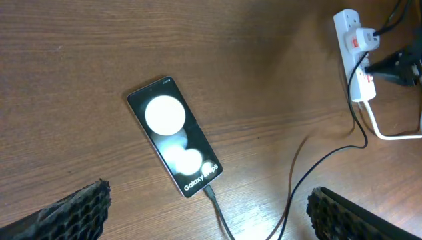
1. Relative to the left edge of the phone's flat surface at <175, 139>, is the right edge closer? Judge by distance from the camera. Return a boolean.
false
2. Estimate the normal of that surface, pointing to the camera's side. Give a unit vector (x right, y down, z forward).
x=0.39, y=-0.10, z=-0.91
